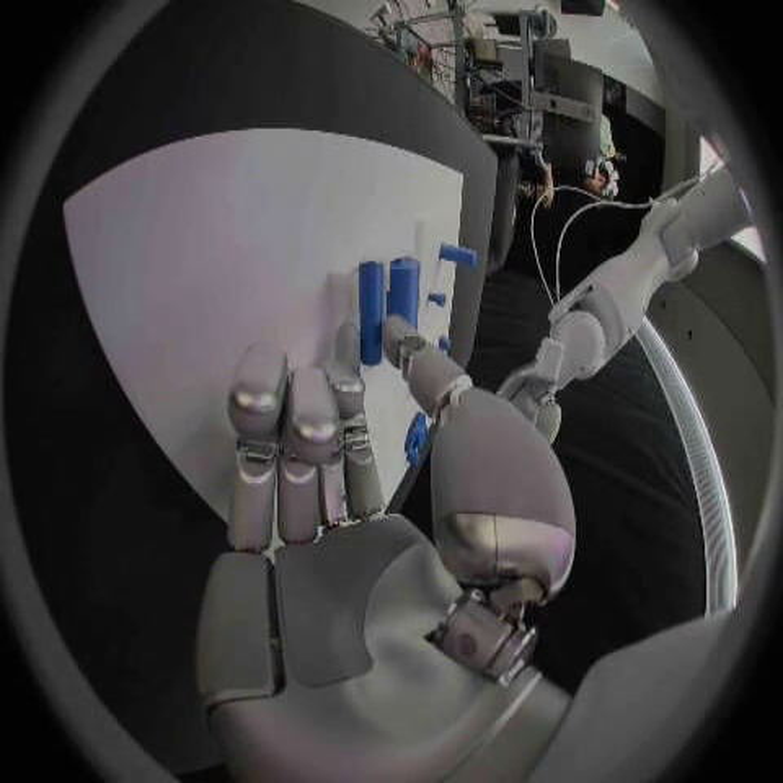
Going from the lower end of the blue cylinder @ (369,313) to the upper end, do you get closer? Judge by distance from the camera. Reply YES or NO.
YES

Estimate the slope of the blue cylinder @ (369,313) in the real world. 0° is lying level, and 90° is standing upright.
4 deg

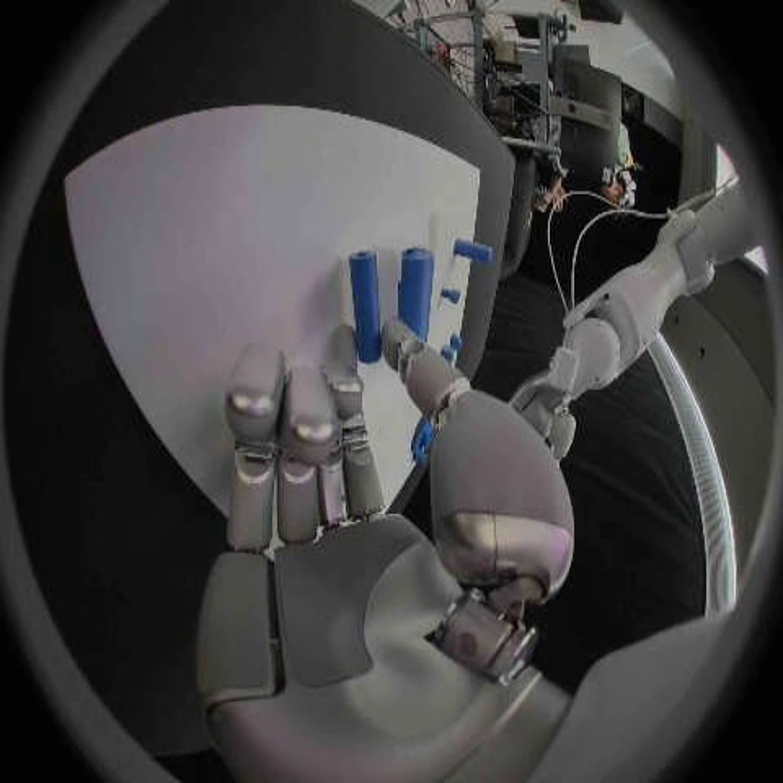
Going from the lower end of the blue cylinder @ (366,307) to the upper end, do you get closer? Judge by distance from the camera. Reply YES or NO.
YES

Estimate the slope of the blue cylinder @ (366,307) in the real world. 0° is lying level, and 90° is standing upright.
2 deg

